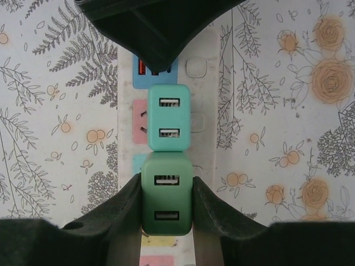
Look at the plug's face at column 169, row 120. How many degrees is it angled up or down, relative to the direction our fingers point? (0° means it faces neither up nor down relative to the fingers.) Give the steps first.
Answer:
Normal (right, down, forward): [0.03, 0.03, -1.00]
Fingers: [-0.01, -0.72, 0.69]
Result: up by 44°
